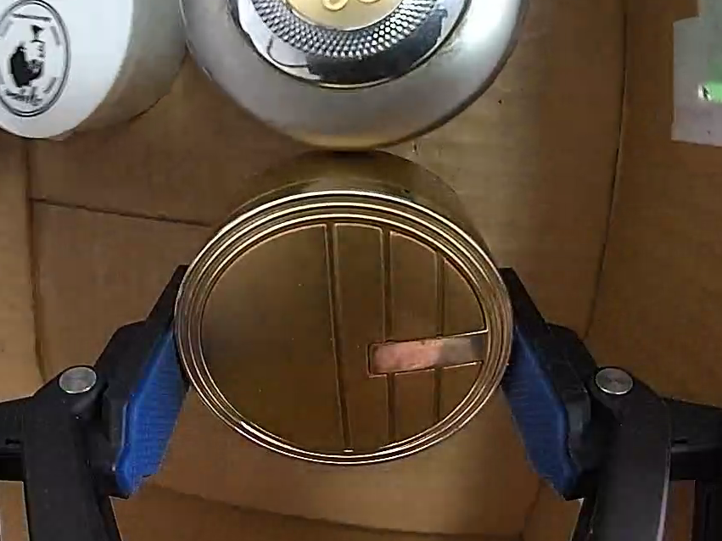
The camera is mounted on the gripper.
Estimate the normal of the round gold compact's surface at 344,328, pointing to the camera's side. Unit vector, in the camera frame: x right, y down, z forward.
(-0.02, 0.38, -0.92)
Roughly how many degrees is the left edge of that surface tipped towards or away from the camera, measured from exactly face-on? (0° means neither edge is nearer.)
3 deg away from the camera
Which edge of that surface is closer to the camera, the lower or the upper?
the upper edge
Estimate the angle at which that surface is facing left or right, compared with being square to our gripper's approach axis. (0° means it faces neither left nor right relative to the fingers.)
3 deg left
